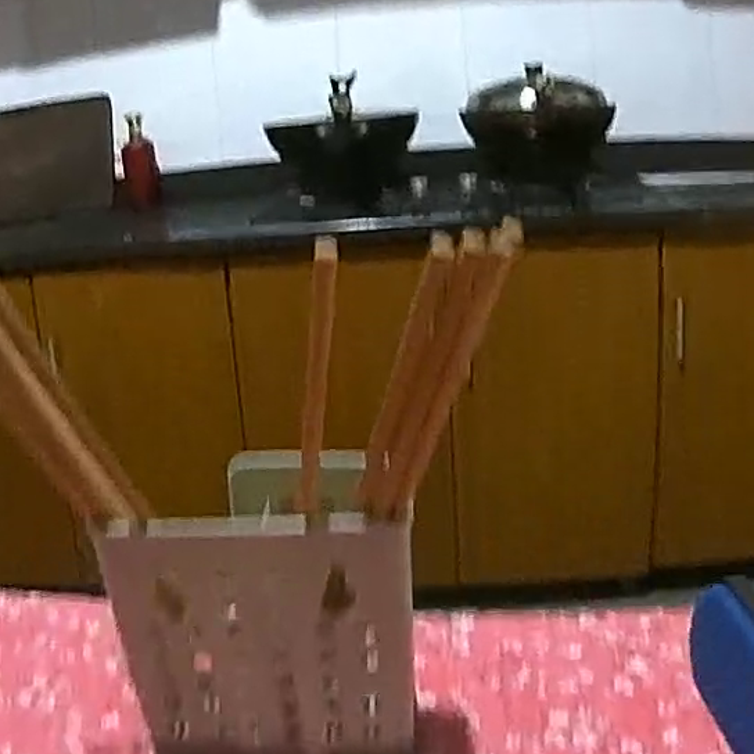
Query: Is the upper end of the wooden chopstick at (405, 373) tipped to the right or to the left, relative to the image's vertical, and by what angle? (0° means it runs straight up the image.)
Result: 18 degrees to the right.
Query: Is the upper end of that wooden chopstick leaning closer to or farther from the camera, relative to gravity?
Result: Closer to the camera.
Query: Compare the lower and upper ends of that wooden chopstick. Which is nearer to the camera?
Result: The upper end.
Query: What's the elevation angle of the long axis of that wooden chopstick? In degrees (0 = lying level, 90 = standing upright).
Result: 62 degrees.
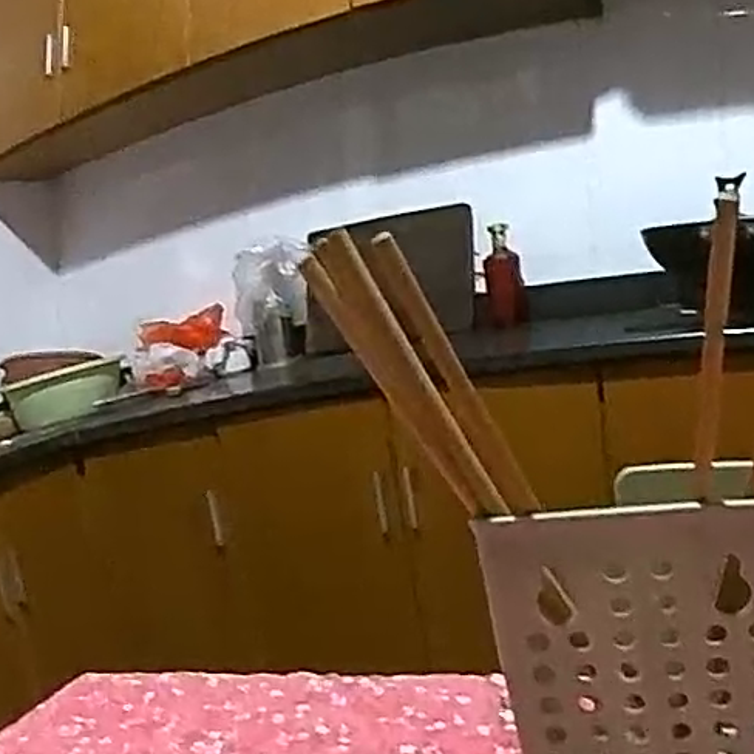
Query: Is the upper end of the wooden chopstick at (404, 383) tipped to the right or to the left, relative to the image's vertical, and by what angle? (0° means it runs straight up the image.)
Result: 33 degrees to the left.
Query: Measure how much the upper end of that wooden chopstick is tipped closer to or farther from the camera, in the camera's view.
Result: 7 degrees closer to the camera.
